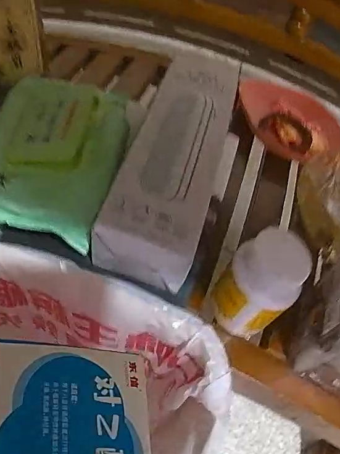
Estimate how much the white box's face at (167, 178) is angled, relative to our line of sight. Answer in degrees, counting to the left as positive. -14
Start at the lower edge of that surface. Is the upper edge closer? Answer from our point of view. no
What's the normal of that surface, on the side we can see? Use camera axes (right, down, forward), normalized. [0.20, -0.55, -0.81]
